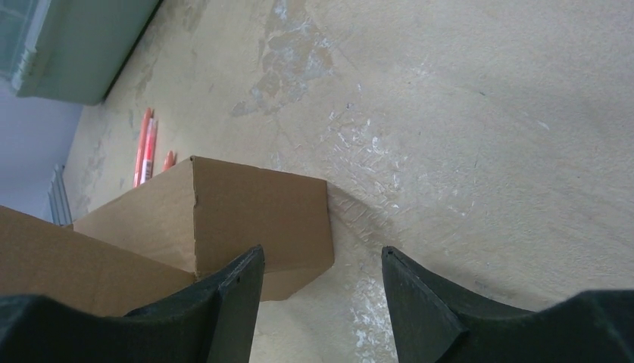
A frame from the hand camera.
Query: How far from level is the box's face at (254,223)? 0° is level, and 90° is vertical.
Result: 89°
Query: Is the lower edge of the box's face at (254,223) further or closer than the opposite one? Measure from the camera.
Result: Closer
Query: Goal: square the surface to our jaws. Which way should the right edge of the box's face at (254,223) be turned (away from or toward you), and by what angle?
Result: Turn it toward me by 47°
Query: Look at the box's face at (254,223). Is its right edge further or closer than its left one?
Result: Further
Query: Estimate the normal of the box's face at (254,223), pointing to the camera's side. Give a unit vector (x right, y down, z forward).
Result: (0.72, -0.28, -0.63)
